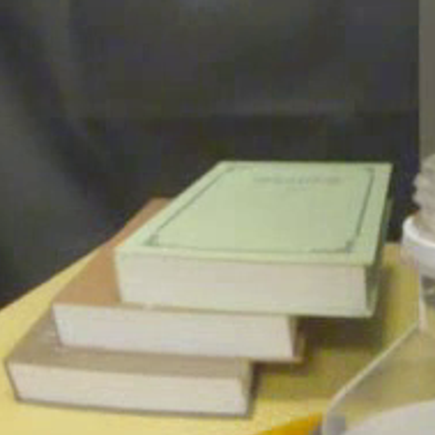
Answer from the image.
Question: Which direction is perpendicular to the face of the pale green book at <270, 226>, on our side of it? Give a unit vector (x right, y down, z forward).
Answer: (-0.06, -0.94, -0.32)

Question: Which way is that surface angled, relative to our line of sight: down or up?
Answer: up

